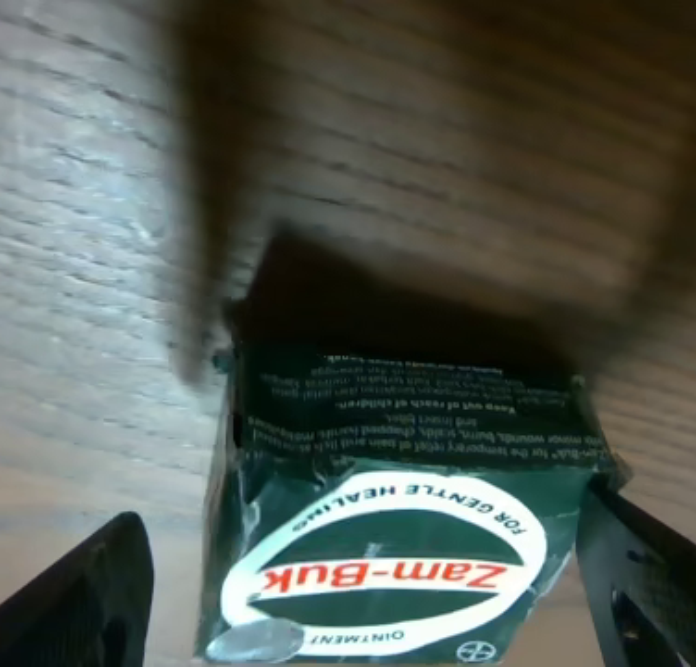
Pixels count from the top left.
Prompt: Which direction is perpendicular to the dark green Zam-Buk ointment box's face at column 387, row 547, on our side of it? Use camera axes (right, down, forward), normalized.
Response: x=0.14, y=0.51, z=-0.85

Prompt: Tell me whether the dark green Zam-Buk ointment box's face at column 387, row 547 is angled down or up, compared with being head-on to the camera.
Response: Down

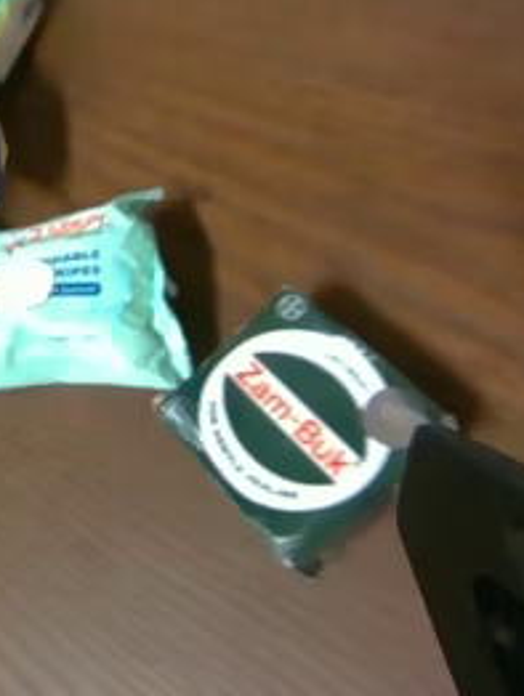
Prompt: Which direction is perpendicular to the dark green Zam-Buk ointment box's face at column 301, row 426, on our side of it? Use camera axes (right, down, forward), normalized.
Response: x=-0.21, y=-0.32, z=-0.92

